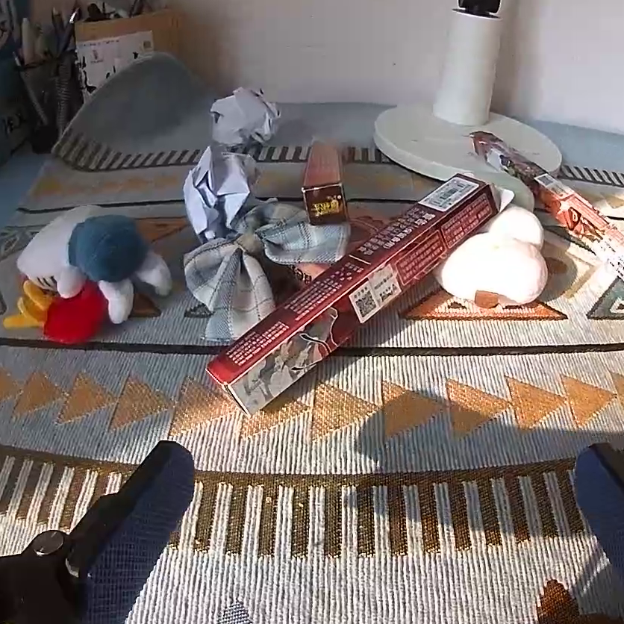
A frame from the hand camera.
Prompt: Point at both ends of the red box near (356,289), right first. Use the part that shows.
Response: (487,184) and (226,396)

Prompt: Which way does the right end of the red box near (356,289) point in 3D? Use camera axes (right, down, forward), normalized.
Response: (0.73, -0.58, 0.35)

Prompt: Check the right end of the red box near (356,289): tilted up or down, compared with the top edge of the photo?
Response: up

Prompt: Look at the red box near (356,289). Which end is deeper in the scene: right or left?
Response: right

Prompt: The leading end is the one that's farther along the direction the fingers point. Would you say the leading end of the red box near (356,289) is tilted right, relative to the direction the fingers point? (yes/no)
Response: yes

